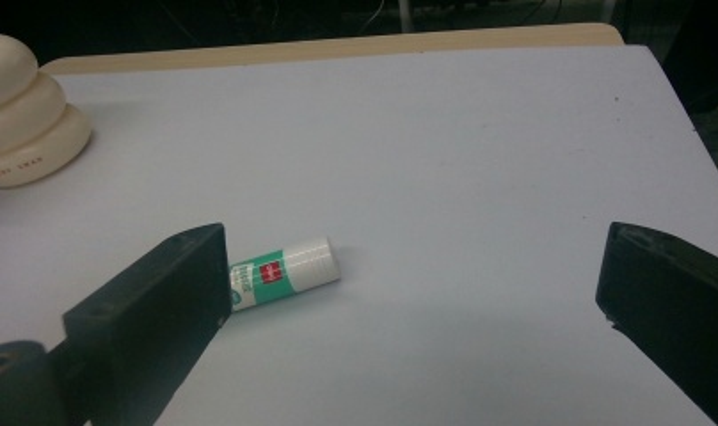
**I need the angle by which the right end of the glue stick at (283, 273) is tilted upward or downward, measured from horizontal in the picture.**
17 degrees up

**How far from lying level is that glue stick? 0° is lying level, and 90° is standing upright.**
2 degrees

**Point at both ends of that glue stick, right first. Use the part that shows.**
(334, 257) and (228, 290)

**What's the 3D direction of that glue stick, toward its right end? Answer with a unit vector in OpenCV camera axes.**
(0.96, -0.29, 0.05)

